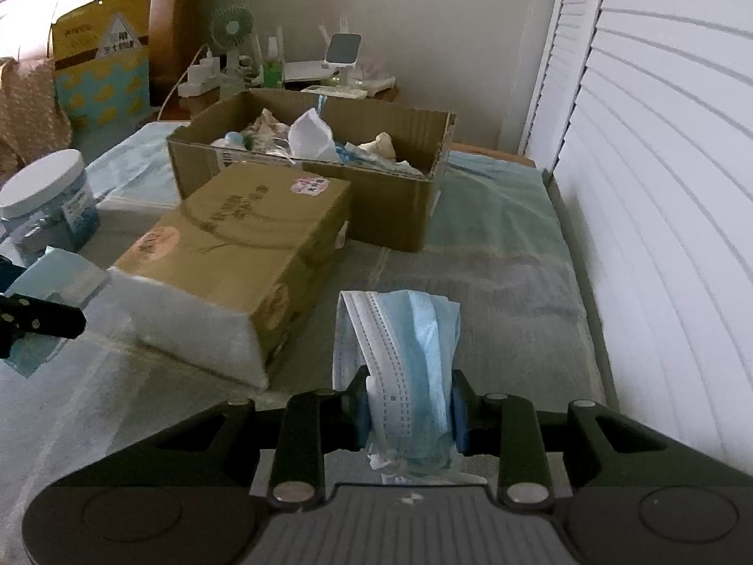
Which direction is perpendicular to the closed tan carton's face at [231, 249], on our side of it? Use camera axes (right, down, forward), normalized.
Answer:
[0.09, -0.73, -0.68]
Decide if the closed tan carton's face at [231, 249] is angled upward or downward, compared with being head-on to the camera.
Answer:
upward
